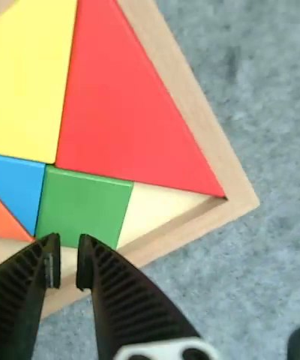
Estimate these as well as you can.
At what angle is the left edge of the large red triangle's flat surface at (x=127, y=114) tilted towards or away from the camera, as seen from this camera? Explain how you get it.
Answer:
Normal (right, down, forward): [0.18, 0.45, -0.88]
Result: Towards by 7°
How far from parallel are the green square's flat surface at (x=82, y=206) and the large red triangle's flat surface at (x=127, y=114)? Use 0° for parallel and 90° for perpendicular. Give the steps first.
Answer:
Normal (right, down, forward): [0.17, 0.46, -0.87]
Other normal: [0.18, 0.45, -0.88]
Result: 1°
